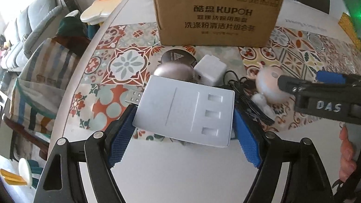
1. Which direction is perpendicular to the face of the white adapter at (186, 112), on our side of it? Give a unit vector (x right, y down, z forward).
x=-0.04, y=-0.35, z=-0.94
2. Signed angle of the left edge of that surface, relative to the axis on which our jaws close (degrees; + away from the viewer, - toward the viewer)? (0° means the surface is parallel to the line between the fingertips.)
2
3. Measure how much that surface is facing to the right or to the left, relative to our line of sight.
0 degrees
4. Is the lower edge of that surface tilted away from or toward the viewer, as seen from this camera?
toward
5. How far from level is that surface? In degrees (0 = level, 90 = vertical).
5 degrees
